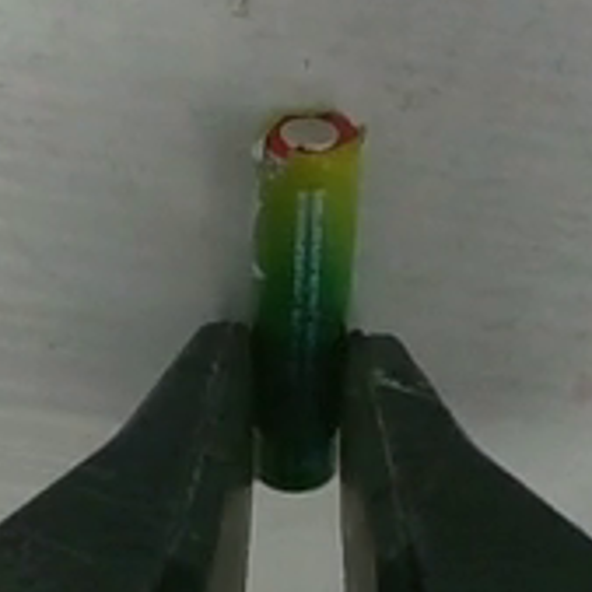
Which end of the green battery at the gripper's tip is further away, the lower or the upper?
lower
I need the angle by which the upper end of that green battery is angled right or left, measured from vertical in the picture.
2° right
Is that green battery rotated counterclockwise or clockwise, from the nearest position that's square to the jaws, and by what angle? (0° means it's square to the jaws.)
2° clockwise
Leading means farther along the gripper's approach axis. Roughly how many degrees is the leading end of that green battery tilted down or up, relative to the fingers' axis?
66° up
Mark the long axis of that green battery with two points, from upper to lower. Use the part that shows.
(308, 112) and (294, 489)
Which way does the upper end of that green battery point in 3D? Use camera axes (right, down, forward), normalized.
(0.03, -0.86, -0.51)
